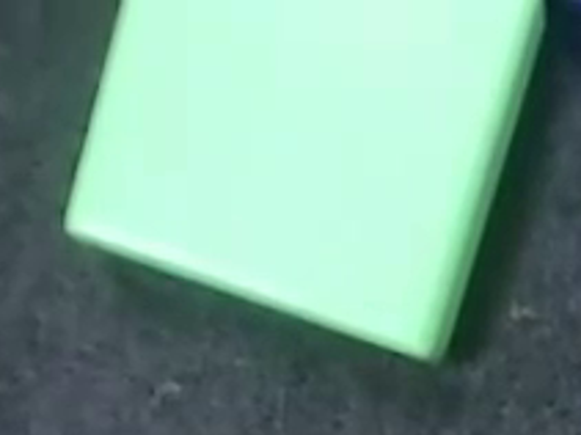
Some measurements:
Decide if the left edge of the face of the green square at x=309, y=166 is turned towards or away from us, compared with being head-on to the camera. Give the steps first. Normal (right, down, forward): (-0.23, -0.17, -0.96)
Result: away from us
